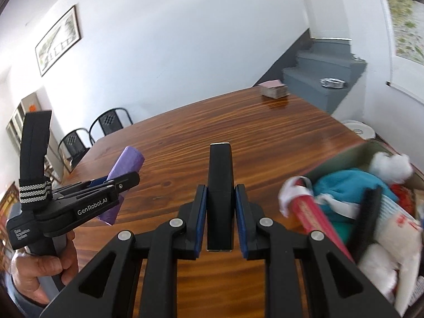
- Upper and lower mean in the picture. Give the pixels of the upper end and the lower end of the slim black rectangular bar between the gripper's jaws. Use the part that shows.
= [221, 142] and [220, 250]
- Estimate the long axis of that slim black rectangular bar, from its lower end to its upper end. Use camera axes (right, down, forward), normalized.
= [0.03, -0.86, 0.51]
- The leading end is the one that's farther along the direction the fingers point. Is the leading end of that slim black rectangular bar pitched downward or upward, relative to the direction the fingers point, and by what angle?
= 40° up.
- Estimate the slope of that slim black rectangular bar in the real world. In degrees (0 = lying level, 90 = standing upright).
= 22°.
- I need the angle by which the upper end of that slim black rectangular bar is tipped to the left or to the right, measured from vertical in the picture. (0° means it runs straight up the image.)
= 1° right.
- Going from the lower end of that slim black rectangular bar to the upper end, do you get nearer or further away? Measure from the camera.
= Further away.
